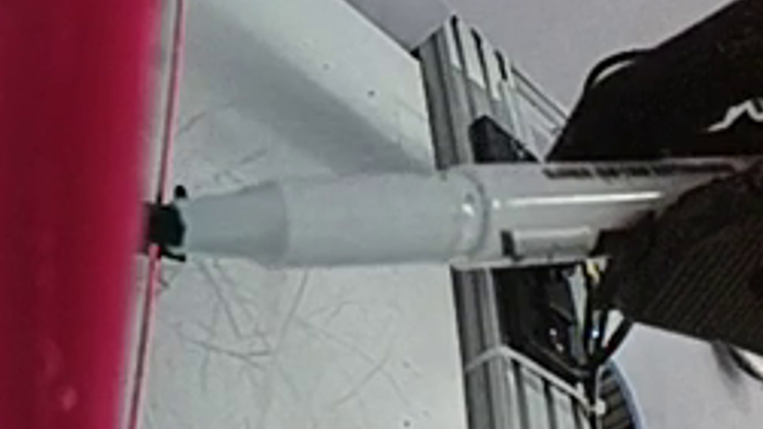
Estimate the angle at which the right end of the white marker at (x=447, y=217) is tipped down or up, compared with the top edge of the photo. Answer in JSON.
{"direction": "up", "degrees": 5}
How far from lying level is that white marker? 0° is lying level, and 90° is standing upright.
25 deg.
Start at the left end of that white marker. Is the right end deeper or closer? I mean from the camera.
Deeper.
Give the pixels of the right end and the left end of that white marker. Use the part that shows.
(x=741, y=186) and (x=153, y=237)
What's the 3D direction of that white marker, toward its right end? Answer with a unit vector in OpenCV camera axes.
(0.87, -0.06, 0.50)
